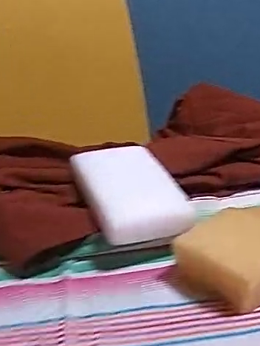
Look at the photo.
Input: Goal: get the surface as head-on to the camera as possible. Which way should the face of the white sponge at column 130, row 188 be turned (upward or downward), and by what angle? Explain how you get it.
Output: Normal (right, down, forward): [0.00, -0.84, -0.54]
Result: turn it downward by 55°
